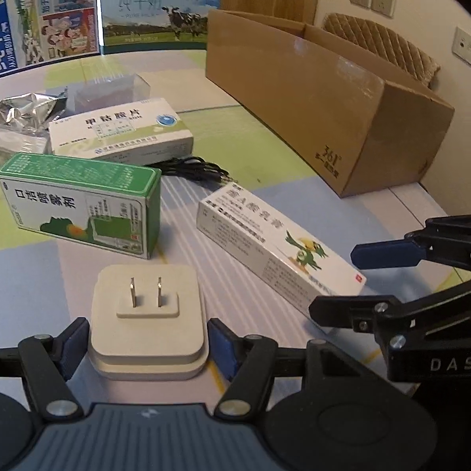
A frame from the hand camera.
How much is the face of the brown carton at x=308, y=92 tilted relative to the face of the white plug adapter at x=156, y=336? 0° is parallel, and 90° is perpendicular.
86°
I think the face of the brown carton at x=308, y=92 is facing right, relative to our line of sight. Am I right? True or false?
false
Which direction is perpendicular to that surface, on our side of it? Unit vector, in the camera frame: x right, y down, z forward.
x=-0.87, y=0.26, z=-0.41
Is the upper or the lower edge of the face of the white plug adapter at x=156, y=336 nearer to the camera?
lower
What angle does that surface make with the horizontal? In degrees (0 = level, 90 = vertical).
5°
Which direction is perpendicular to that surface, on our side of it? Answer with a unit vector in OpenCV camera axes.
x=0.18, y=-0.70, z=-0.69
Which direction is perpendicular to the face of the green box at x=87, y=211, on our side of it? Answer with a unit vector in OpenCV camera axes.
x=-0.11, y=0.70, z=-0.70
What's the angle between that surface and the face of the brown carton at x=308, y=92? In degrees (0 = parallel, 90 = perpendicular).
56°
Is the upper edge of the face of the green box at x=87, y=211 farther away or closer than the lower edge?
closer
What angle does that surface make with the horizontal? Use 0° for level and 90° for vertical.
87°
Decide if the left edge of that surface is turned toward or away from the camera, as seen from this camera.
away
